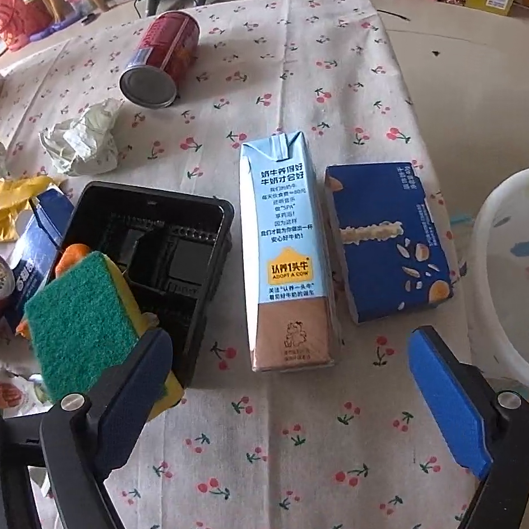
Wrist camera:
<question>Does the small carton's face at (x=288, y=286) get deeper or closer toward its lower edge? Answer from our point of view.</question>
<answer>Closer.</answer>
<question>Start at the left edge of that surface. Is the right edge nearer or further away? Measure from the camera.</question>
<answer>Nearer.</answer>
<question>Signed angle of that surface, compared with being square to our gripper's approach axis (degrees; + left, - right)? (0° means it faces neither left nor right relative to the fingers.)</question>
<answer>10</answer>
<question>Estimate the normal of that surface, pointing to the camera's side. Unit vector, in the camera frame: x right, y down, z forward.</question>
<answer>x=-0.21, y=-0.30, z=-0.93</answer>
